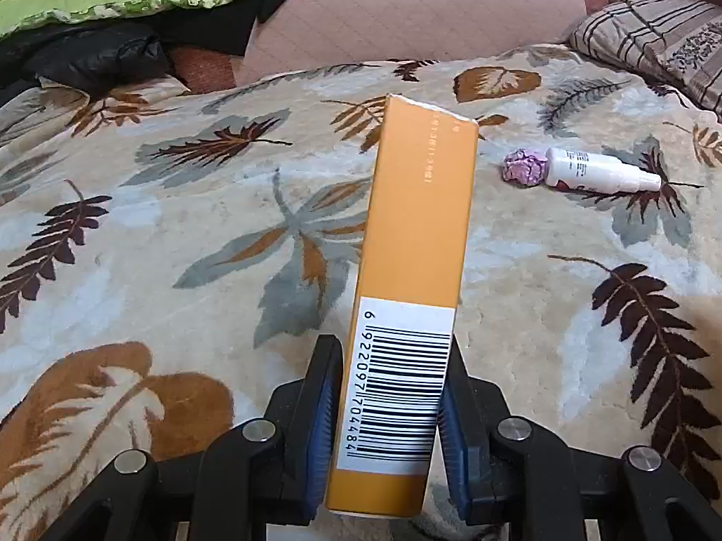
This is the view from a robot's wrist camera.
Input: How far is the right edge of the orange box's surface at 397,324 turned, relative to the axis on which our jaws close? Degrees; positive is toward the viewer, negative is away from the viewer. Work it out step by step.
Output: Normal (right, down, forward): (0.09, 0.01, -1.00)
Line between the fingertips: (1.00, 0.01, -0.05)
Result: -8
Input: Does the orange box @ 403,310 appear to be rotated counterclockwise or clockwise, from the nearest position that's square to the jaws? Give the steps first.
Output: Ends: upper 435,100; lower 368,516
Axis, lower to upper (right, down, forward): (0.16, -0.99, 0.01)
Fingers: (0.05, -0.34, 0.94)
Result: clockwise
